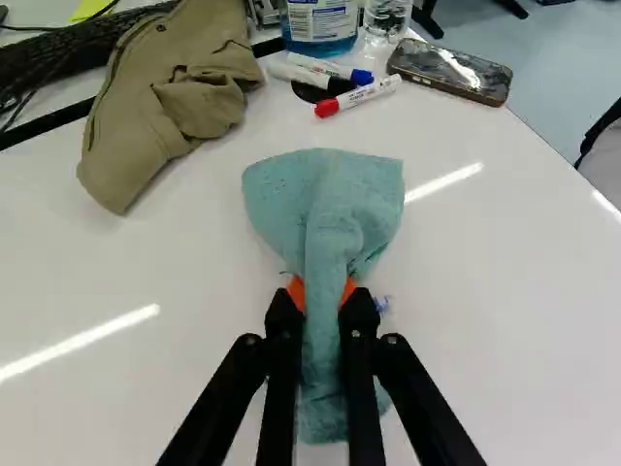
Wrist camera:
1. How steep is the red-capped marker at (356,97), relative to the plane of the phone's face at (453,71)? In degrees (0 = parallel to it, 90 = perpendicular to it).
1°
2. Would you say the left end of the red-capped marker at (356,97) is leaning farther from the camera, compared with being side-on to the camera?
no
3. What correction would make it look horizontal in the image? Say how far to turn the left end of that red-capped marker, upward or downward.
turn it up by 21°
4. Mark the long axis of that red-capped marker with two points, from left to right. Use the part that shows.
(315,112) and (401,80)
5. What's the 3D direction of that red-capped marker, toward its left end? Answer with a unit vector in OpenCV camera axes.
[-0.90, 0.42, -0.12]
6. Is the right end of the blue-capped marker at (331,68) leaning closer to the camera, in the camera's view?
yes
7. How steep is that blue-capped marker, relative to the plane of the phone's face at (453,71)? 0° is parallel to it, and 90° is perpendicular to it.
1°
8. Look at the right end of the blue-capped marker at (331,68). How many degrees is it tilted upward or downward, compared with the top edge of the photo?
down by 15°
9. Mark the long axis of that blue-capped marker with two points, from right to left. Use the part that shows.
(373,80) and (287,57)
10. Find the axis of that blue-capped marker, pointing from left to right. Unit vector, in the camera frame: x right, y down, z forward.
[0.92, 0.35, -0.18]
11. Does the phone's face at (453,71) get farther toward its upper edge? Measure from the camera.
yes
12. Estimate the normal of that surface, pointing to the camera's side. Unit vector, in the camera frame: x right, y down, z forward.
[-0.04, -0.40, -0.92]
